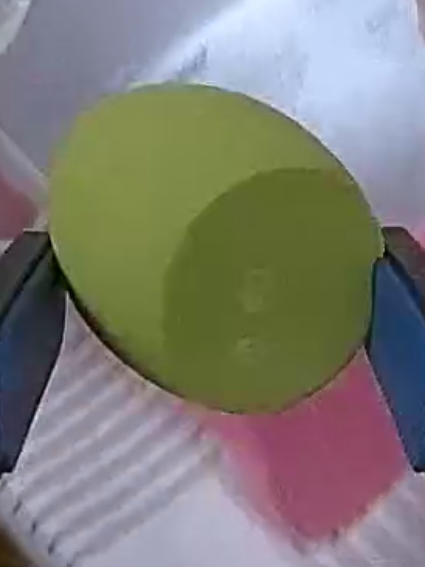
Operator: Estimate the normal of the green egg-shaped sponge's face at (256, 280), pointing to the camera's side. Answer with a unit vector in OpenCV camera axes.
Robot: x=0.33, y=0.27, z=-0.90
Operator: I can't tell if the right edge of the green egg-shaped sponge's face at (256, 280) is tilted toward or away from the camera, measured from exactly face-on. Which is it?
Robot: away
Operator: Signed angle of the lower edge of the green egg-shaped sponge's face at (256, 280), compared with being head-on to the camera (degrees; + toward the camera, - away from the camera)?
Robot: -17
